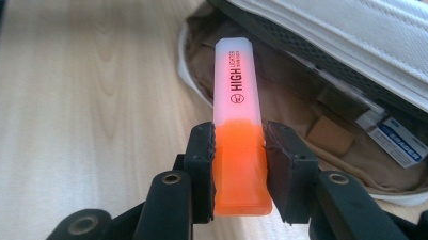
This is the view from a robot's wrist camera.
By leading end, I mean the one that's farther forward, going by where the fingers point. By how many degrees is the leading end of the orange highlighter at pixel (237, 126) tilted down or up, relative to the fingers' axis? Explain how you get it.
Ends: upper (234, 38); lower (241, 215)
Axis, lower to upper (right, down, forward): (0.03, -0.81, 0.59)
Fingers: (0.02, -0.28, 0.96)
Result: Up by 38°.
